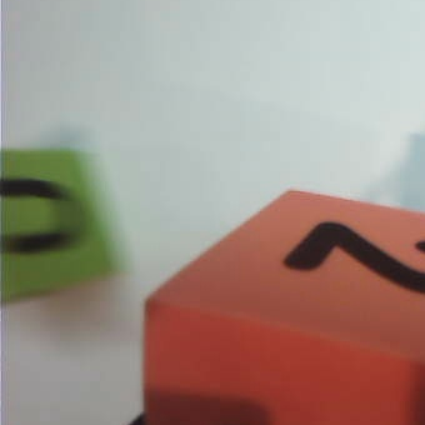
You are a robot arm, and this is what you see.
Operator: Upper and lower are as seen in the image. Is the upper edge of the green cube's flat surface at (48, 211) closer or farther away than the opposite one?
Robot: farther away
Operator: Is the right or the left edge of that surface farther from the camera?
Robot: right
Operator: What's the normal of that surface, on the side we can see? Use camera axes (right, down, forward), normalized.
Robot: x=0.46, y=-0.47, z=-0.75
